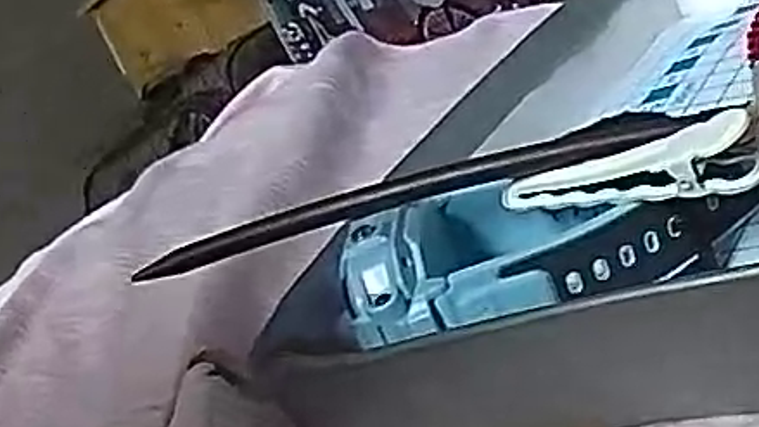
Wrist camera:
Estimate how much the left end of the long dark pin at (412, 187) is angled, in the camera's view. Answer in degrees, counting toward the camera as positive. -15
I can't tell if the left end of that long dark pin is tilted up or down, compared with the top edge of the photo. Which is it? down
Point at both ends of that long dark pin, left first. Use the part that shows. (133, 281) and (701, 124)
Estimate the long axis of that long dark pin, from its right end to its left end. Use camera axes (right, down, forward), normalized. [-0.94, 0.22, 0.28]
